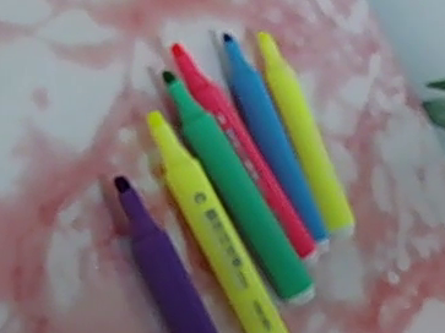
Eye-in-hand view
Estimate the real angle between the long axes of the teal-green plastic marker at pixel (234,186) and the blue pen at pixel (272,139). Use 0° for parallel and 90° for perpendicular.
15 deg.

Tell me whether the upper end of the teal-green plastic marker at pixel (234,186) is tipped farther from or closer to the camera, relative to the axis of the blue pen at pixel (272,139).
Closer.

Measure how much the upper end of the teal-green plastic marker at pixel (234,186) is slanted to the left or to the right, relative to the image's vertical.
Left by 30 deg.

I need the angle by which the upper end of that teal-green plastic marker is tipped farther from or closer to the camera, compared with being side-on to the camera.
Closer by 5 deg.

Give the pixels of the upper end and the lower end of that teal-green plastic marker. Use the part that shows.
(166,70) and (303,302)

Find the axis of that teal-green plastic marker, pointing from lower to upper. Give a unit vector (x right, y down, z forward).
[-0.51, -0.86, -0.06]

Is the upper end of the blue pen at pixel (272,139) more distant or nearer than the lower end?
More distant.

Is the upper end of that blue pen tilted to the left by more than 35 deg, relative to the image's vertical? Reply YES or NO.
NO

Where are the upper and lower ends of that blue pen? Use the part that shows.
(222,35) and (322,244)

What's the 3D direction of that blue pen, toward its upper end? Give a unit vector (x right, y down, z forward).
[-0.42, -0.89, 0.19]

